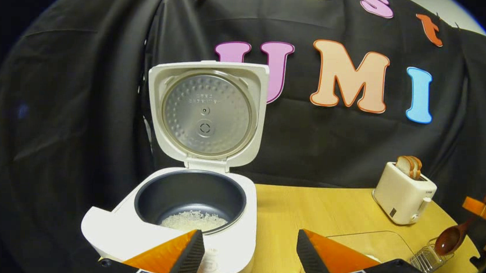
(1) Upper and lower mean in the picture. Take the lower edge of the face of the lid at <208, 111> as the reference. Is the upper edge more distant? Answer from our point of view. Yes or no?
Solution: no
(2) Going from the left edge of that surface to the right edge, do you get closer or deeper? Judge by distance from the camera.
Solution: closer
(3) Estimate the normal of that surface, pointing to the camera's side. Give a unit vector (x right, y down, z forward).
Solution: x=-0.10, y=0.44, z=-0.89
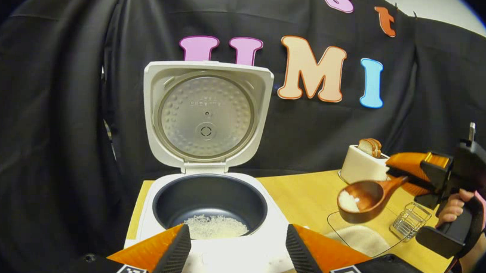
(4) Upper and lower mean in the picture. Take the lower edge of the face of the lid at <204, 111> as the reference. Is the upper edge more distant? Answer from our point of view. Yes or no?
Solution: no
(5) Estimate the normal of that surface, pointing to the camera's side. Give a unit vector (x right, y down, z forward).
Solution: x=0.23, y=0.48, z=-0.85
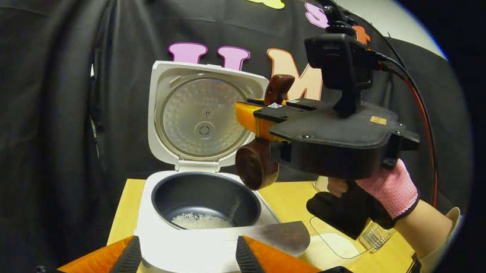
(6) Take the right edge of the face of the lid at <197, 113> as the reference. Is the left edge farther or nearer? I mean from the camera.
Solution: nearer
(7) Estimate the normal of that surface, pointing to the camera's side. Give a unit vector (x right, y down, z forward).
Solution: x=0.33, y=0.44, z=-0.83
